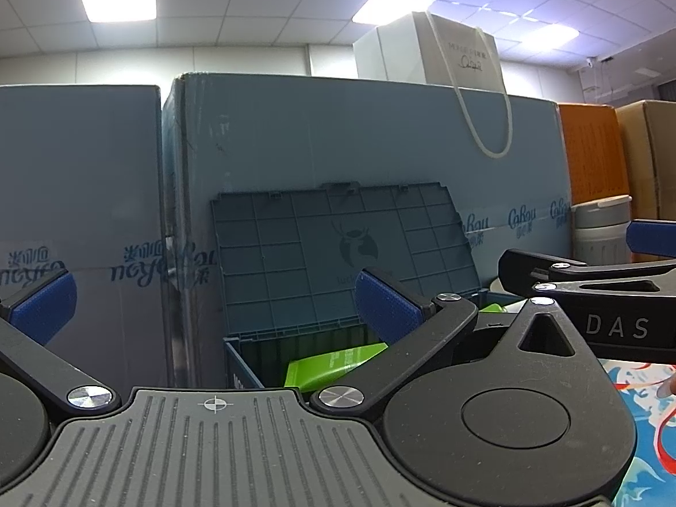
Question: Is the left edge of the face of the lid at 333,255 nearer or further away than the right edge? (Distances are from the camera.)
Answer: nearer

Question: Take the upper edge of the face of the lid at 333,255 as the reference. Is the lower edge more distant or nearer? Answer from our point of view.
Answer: nearer

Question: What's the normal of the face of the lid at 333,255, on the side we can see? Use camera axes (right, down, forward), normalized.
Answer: [0.37, -0.36, -0.85]

